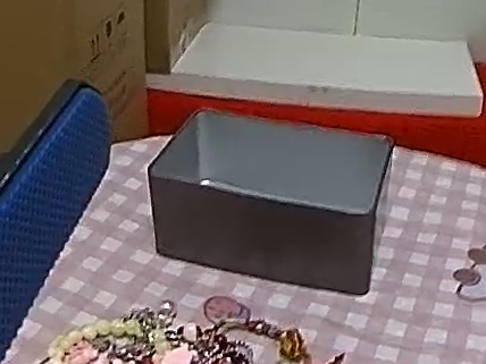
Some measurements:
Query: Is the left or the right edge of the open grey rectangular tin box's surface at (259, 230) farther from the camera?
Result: the left edge
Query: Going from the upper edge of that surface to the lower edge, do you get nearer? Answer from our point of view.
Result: no
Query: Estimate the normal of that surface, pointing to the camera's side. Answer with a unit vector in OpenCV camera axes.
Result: [-0.30, 0.52, -0.80]
